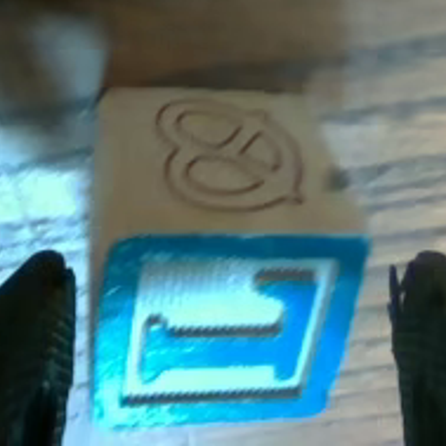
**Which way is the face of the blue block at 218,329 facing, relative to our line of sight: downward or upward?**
Down.

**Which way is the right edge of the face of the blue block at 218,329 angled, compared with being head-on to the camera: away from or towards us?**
Away.

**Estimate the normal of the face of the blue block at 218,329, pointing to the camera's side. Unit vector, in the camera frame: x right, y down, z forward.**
[0.14, 0.60, -0.79]

